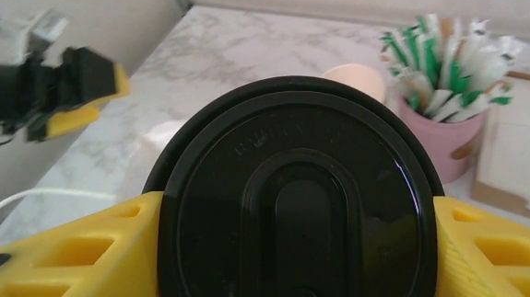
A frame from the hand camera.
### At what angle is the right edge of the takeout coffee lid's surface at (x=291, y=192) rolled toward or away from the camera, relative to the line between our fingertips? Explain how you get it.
Normal (right, down, forward): x=-0.04, y=-0.20, z=-0.98
Line between the fingertips: x=1.00, y=0.01, z=-0.09
Result: 3° away

